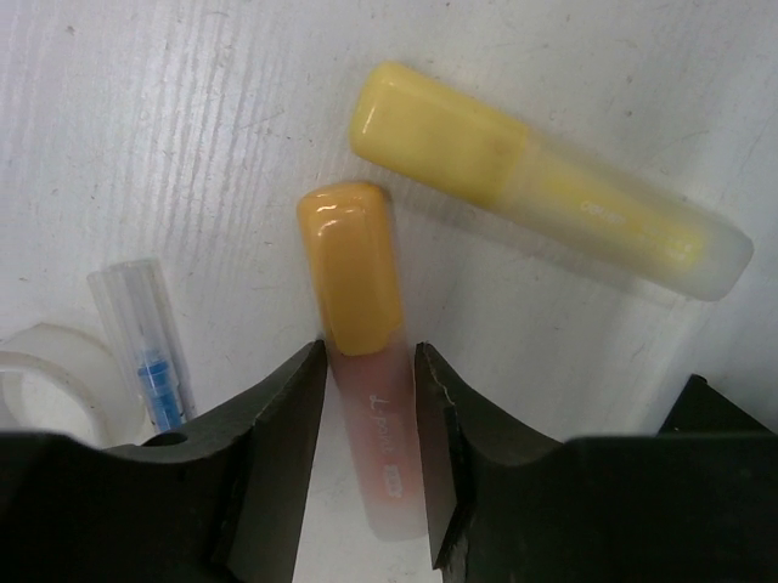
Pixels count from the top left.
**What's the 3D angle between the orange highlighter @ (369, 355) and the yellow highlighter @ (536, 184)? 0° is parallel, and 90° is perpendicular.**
59°.

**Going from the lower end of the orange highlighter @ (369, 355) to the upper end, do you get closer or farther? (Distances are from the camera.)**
Closer.

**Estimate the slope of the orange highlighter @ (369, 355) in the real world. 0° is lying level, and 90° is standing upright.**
6°.

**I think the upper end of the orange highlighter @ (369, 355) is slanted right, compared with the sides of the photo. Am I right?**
No.

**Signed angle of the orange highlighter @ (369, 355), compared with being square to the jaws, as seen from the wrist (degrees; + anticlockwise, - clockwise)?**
9

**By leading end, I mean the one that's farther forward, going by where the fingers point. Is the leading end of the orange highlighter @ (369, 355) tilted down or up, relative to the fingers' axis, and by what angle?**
Up by 64°.

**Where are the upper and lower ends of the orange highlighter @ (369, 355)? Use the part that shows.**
(338, 184) and (402, 540)

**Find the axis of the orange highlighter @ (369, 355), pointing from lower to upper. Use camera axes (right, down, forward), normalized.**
x=-0.14, y=-0.90, z=-0.41

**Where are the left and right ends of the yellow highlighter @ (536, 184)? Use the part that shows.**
(357, 103) and (739, 277)

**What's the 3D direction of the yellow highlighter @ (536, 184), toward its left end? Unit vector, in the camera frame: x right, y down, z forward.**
x=-0.92, y=-0.34, z=-0.21

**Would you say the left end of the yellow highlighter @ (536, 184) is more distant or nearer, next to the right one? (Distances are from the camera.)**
Nearer.

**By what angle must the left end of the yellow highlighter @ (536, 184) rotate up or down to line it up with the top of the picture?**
Turn it down by 24°.

